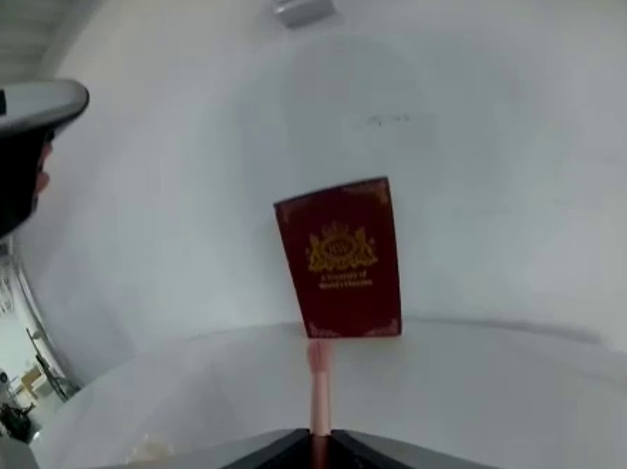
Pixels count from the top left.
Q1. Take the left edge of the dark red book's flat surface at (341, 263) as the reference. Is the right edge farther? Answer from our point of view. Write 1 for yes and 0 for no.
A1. 0

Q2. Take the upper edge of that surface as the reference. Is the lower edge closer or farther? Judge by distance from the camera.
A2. Farther

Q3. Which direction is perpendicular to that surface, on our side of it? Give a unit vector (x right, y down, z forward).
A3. [-0.33, 0.12, -0.94]

